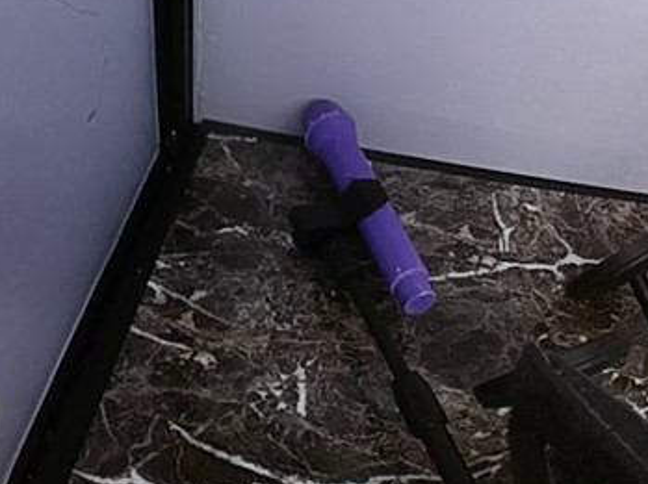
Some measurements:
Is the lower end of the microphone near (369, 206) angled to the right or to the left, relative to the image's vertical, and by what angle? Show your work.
Ends: lower (424, 311); upper (313, 101)
Result: right by 28°
